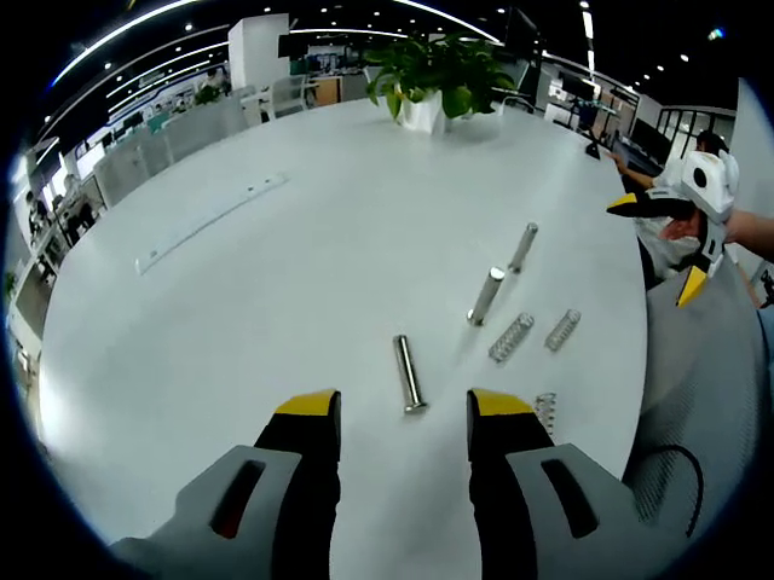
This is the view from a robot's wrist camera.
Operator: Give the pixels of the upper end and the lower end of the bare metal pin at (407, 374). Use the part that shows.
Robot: (398, 335) and (416, 412)
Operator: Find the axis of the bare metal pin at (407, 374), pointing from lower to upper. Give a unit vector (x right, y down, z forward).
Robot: (-0.14, -0.68, 0.72)
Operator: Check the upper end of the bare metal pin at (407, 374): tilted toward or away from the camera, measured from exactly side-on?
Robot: away from the camera
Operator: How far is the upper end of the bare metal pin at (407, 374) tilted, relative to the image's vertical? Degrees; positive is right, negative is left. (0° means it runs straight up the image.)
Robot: -13
